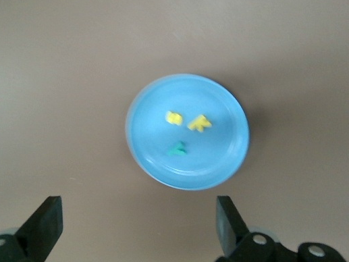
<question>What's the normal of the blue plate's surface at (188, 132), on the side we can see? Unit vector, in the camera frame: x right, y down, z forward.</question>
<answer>(-0.13, 0.34, -0.93)</answer>
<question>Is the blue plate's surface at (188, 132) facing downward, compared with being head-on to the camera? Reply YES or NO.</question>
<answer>YES</answer>
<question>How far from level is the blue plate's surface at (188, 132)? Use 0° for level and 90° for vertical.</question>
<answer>1°</answer>
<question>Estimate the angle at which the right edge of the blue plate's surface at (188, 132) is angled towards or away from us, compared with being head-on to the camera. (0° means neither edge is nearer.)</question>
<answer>5° towards</answer>
